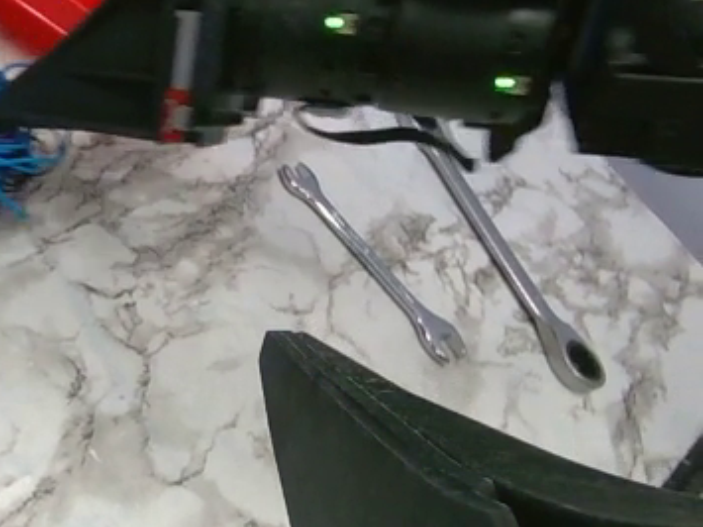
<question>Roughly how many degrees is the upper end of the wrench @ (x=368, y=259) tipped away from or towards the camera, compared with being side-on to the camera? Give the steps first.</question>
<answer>Ends: upper (x=284, y=165); lower (x=458, y=360)
Axis, lower to upper (right, down, forward): (-0.64, -0.77, 0.00)
Result: 1° towards.</answer>
